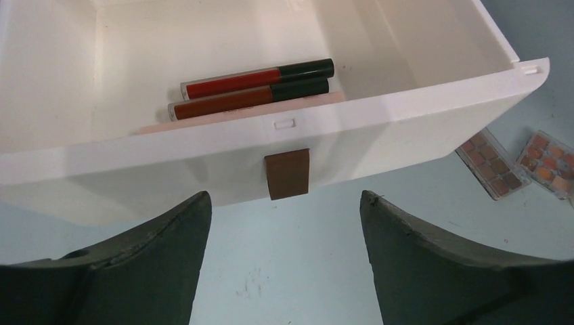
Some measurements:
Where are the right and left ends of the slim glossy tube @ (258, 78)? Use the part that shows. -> (334, 66) and (181, 92)
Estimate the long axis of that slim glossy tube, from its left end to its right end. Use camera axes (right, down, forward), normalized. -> x=0.98, y=-0.18, z=0.06
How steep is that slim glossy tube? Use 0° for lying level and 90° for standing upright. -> 3 degrees
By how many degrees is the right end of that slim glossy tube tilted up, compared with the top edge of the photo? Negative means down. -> 10
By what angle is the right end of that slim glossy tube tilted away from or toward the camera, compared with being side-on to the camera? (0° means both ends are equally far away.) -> away by 1 degree
